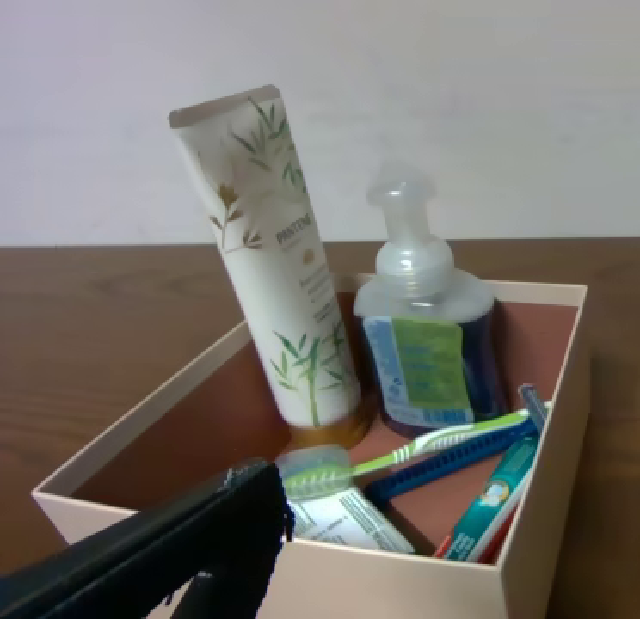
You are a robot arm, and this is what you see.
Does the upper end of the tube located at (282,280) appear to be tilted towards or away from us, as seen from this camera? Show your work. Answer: Ends: upper (223,91); lower (336,450)
Axis, lower to upper (right, down, forward): [-0.25, -0.90, -0.37]
Result: Towards
